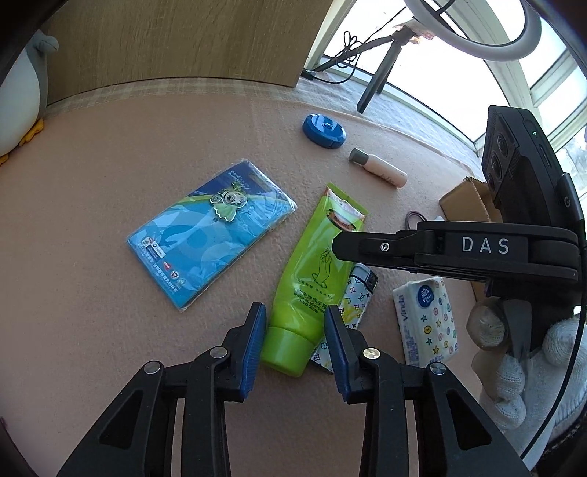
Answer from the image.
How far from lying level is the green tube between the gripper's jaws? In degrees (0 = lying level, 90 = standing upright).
5 deg

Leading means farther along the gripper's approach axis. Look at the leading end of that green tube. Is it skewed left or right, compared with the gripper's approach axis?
Right

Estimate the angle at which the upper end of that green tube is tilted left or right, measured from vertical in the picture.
Right by 20 deg

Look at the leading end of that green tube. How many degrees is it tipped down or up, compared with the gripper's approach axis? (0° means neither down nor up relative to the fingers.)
Up by 37 deg

